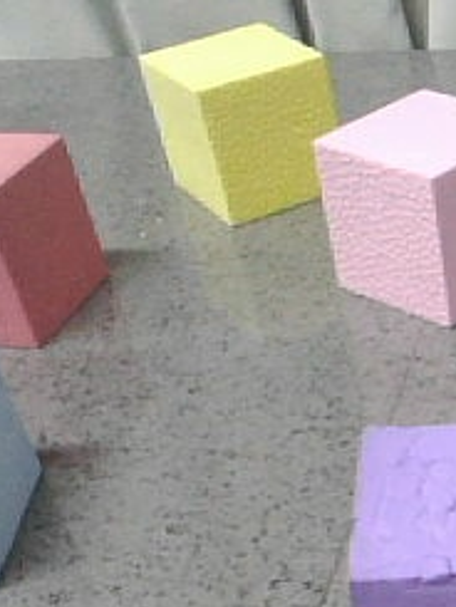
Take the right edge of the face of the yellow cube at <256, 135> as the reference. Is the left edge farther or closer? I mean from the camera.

closer

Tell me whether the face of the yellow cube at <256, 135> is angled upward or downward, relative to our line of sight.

downward

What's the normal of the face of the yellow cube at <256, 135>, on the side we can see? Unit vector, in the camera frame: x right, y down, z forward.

x=0.37, y=0.35, z=-0.86

